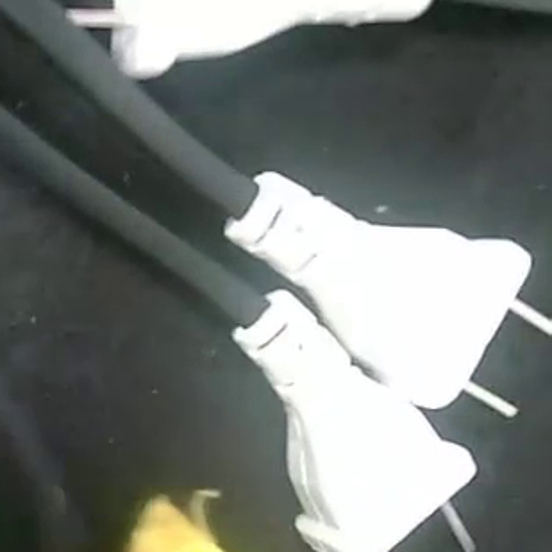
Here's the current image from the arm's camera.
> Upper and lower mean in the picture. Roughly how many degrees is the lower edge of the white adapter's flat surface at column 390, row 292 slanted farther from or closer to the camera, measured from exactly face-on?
16° farther.
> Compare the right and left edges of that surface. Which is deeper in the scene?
Right.
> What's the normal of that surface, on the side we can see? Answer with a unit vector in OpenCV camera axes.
(0.35, 0.21, -0.91)
